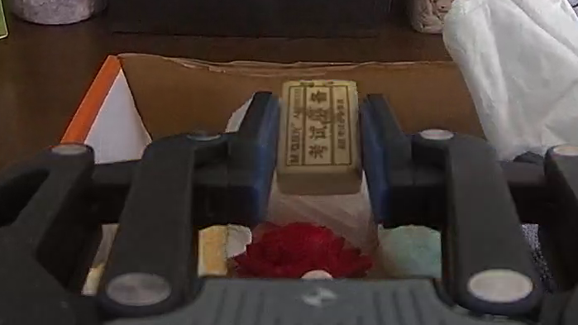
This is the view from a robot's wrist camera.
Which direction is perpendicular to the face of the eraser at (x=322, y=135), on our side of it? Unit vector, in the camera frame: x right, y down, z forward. (-0.12, -0.55, -0.83)
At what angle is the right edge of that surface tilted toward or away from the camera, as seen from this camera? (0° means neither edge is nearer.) 5 degrees toward
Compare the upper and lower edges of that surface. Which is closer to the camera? lower
